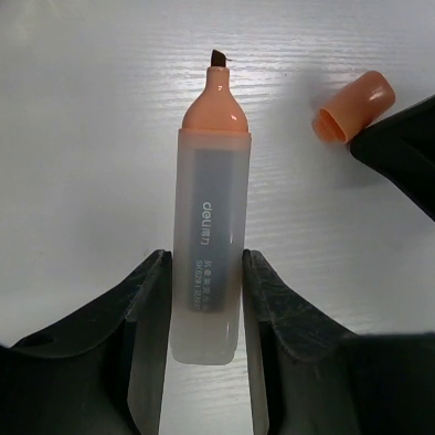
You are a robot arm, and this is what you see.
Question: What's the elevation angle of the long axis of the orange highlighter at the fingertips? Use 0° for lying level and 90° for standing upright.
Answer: 5°

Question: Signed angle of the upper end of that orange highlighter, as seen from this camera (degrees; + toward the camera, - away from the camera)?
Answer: 4

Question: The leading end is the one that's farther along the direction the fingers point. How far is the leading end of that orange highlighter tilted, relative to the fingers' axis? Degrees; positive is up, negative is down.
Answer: 43

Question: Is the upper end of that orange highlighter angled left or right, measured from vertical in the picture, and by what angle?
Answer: right by 2°

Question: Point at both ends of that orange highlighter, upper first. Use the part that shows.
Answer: (216, 51) and (203, 364)

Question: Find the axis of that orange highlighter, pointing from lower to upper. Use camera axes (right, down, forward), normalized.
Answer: [0.04, -1.00, -0.08]

